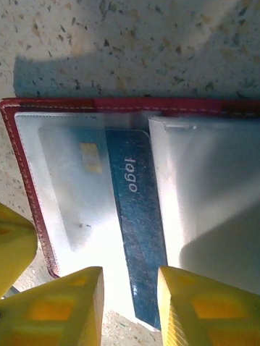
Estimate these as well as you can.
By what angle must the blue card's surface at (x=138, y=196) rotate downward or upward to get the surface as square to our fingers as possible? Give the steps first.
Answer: Normal (right, down, forward): (-0.58, 0.39, -0.71)
Fingers: (-0.01, -0.44, 0.90)
Result: Turn it 3° up
